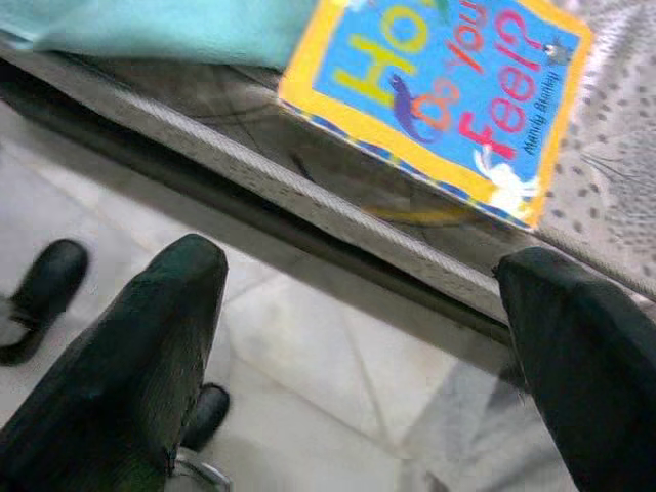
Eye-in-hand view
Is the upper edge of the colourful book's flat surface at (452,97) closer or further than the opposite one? further
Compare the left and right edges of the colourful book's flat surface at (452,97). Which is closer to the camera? the left edge
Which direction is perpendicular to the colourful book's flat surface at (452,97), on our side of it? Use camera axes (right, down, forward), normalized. (0.20, -0.08, -0.98)
